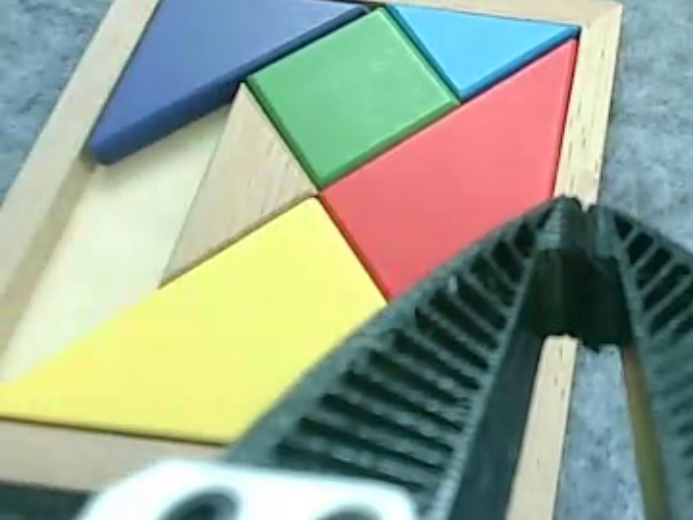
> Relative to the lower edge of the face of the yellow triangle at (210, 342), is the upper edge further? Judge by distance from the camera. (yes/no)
Yes.
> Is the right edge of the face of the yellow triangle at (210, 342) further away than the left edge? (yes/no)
No.
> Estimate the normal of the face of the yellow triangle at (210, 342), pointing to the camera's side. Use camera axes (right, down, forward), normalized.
x=-0.21, y=-0.37, z=-0.91
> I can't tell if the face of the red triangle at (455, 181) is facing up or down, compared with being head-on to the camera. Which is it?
Up.
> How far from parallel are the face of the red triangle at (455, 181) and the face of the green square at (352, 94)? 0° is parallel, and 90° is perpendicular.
1°.
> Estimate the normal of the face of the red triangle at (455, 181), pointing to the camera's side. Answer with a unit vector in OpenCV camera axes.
x=-0.20, y=-0.36, z=-0.91
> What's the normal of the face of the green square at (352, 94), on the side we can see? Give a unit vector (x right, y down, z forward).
x=-0.20, y=-0.38, z=-0.90
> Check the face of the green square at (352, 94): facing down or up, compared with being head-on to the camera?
Up.
